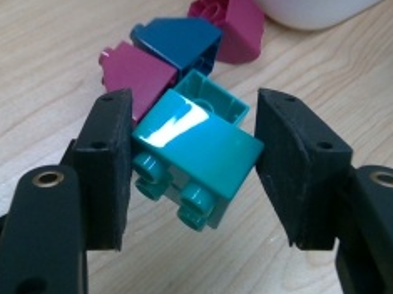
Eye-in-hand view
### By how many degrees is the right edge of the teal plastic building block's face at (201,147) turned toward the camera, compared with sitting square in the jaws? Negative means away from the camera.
-6

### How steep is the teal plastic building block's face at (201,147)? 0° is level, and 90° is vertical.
3 deg

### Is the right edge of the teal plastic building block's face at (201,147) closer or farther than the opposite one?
farther

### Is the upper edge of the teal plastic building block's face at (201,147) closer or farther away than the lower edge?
farther away

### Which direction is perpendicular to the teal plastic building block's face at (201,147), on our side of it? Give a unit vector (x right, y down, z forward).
x=0.20, y=-0.38, z=-0.90

